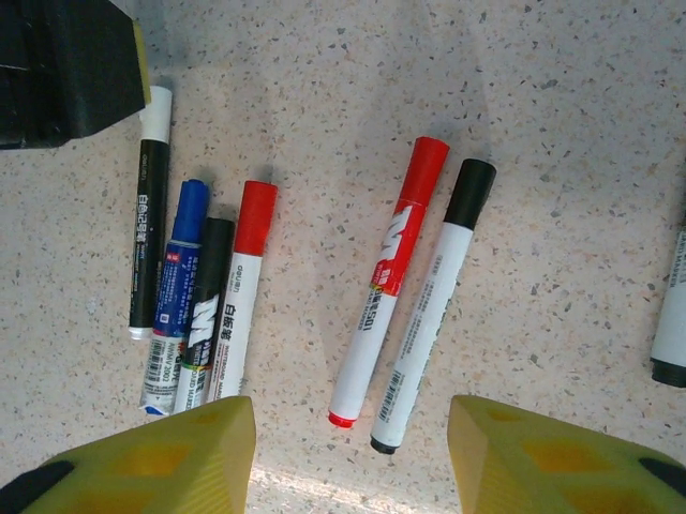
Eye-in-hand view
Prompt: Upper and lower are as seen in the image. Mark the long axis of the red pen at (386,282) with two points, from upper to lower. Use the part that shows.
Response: (433,138) and (339,427)

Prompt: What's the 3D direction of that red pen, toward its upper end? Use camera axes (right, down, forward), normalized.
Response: (0.30, -0.95, -0.05)

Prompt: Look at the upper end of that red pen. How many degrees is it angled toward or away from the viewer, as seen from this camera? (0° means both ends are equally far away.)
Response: 5 deg toward

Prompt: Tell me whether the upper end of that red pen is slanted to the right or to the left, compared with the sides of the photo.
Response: Right

